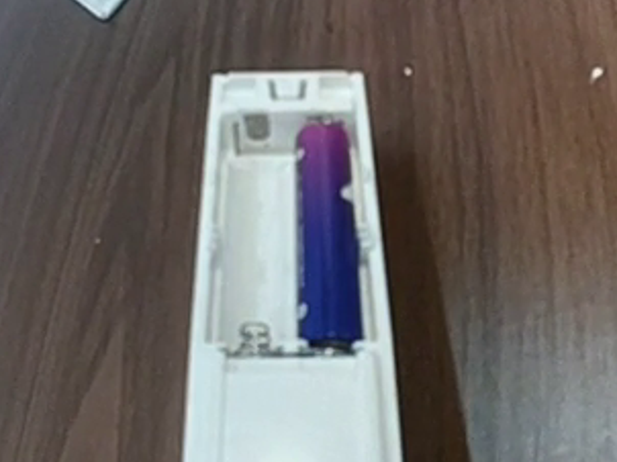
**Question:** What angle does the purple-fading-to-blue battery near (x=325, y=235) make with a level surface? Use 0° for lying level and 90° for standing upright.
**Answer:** 5 degrees

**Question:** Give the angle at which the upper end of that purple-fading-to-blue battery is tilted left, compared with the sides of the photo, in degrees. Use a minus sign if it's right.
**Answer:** 4

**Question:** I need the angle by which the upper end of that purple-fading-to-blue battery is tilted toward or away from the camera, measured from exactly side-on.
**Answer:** 35 degrees away

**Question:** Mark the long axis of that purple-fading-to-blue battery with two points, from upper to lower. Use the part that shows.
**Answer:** (x=318, y=121) and (x=332, y=349)

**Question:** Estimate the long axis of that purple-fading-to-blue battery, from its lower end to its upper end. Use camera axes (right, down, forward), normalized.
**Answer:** [-0.04, -0.82, 0.57]

